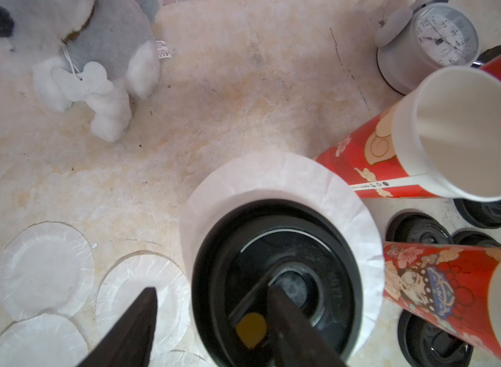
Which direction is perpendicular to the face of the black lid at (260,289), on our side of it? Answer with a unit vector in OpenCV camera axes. x=0.21, y=-0.08, z=-0.97
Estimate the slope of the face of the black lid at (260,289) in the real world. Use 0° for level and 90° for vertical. 5 degrees
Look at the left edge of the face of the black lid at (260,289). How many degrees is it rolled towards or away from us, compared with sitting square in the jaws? Towards us by 2 degrees
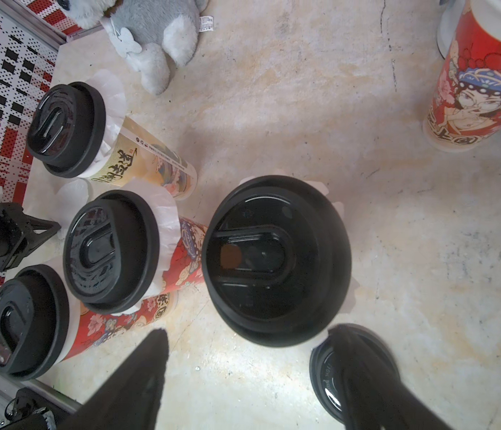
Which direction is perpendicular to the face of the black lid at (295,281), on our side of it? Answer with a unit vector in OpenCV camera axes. x=-0.35, y=-0.17, z=-0.92
